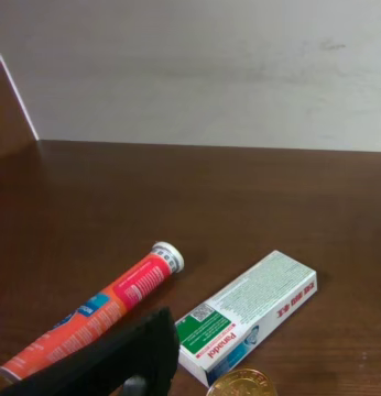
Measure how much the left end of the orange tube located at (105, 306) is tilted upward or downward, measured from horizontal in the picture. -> 39° downward
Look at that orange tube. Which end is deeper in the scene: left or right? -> the right end
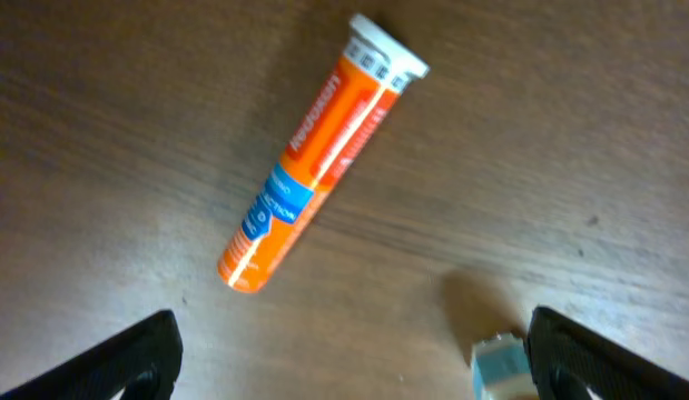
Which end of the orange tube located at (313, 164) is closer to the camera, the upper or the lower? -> the upper end
